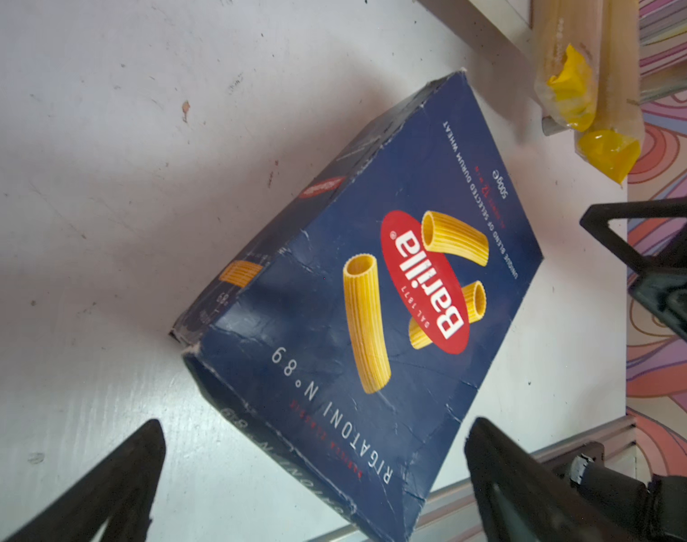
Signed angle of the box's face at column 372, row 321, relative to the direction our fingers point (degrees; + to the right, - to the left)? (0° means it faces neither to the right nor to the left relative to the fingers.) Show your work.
Normal (right, down, forward): (0.59, 0.01, -0.81)
Fingers: (-0.10, -0.46, 0.88)
Result: 32
